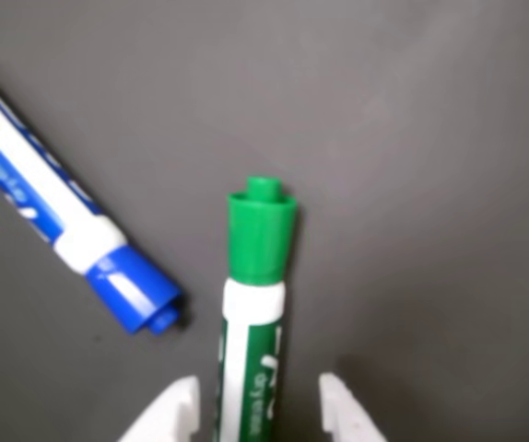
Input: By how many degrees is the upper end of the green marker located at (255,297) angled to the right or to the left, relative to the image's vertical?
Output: to the right by 5°
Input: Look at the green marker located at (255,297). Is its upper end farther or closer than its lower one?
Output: closer
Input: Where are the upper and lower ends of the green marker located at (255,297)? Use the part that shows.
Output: (265,177) and (243,441)
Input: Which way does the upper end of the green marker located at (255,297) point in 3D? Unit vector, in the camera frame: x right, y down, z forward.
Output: (0.08, -0.97, -0.23)
